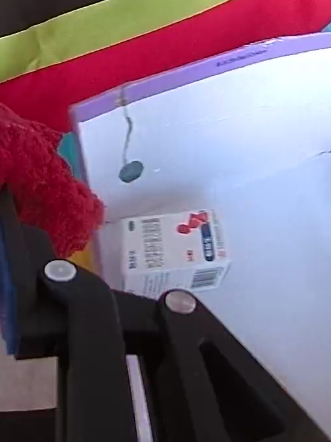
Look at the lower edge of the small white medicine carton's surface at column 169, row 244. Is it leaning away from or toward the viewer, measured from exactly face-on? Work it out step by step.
Normal (right, down, forward): x=0.06, y=-0.52, z=-0.85
Result: toward

